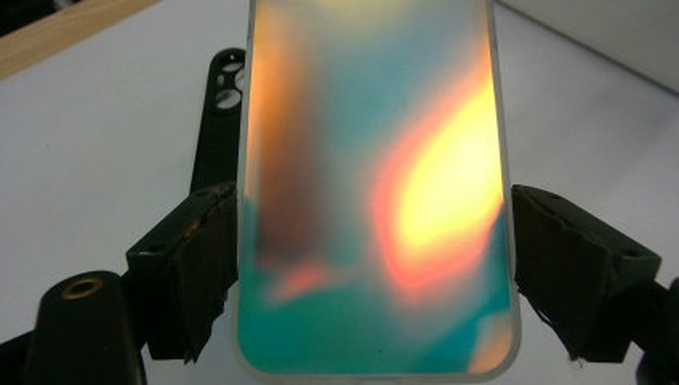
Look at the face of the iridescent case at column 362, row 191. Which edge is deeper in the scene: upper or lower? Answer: upper
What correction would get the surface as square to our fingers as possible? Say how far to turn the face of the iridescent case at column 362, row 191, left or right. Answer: turn it right by 2 degrees
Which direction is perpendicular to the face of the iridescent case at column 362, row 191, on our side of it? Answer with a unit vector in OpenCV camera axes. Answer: [-0.03, -0.20, -0.98]
